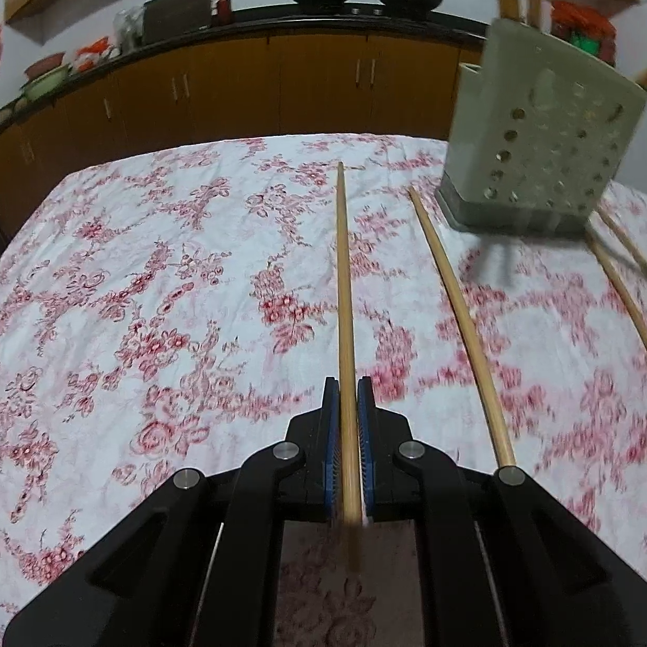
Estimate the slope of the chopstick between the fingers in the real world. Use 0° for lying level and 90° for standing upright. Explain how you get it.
Ends: upper [340, 161]; lower [355, 571]
Axis, lower to upper (right, down, forward): (0.01, -0.81, 0.59)
Up: (-0.02, -0.59, -0.81)
Result: 0°

